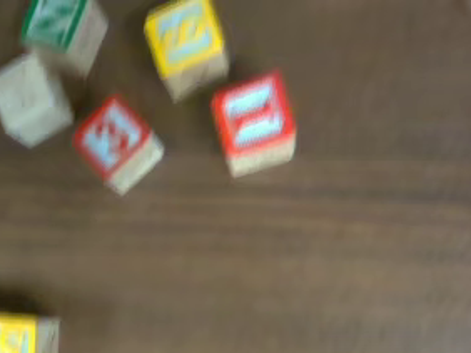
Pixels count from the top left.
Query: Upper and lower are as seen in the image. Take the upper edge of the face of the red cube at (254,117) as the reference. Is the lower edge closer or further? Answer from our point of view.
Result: closer
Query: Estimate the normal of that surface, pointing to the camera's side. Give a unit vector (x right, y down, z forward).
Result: (-0.08, -0.21, -0.97)
